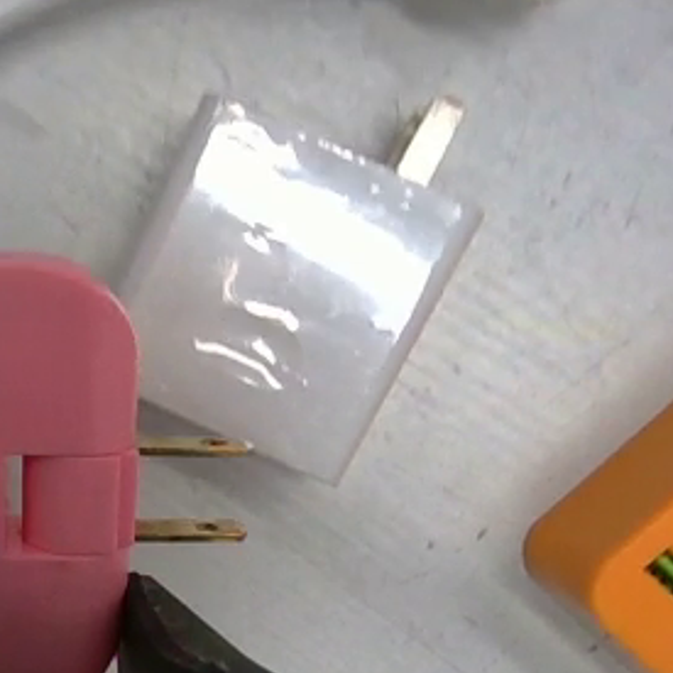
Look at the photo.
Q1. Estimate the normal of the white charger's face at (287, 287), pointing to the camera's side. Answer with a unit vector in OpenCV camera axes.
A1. [0.19, 0.04, -0.98]

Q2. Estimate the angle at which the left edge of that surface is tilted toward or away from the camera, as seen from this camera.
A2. 9° toward

